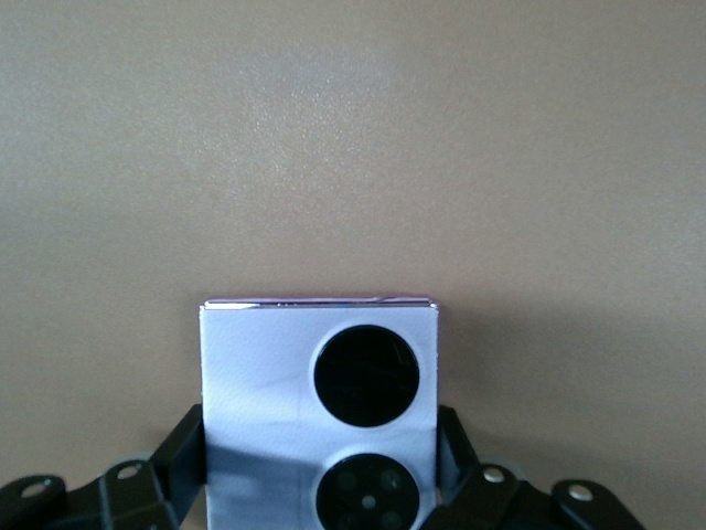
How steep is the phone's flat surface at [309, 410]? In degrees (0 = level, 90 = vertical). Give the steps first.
Normal (right, down, forward): (-0.04, 0.05, -1.00)
Up: (-0.04, 0.05, -1.00)
Result: 0°
